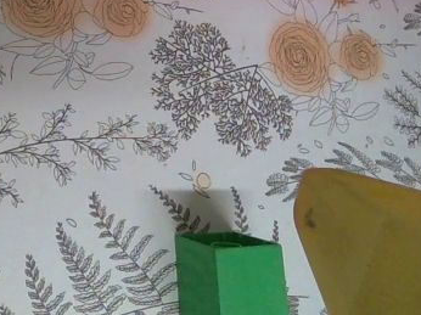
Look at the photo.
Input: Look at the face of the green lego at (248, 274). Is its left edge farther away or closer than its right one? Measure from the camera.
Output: closer
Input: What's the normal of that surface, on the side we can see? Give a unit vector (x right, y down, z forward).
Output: (0.53, 0.01, -0.85)
